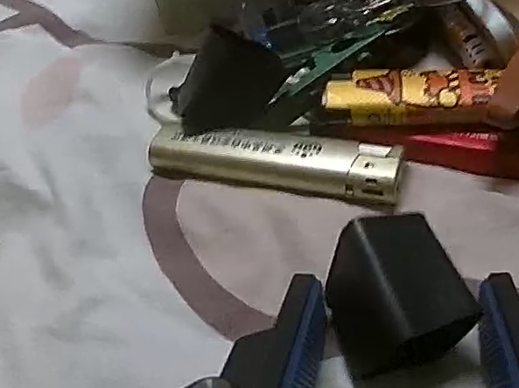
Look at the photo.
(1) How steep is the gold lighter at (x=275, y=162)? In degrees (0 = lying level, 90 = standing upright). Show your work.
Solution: Ends: left (x=149, y=149); right (x=401, y=174)
Axis, right to left (right, down, forward): x=-0.93, y=-0.11, z=0.34
Up: x=-0.19, y=-0.62, z=-0.77
Result: 1°
